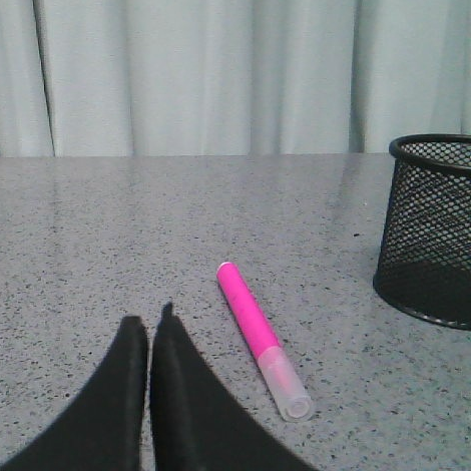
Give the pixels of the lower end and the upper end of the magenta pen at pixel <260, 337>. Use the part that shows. <302, 421> and <222, 263>
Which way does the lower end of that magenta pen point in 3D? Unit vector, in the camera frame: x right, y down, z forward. x=0.26, y=0.43, z=-0.86
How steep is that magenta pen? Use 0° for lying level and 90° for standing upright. 2°.
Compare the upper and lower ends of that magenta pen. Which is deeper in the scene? The upper end.
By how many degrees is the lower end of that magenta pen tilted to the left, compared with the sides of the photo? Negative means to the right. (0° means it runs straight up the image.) -27
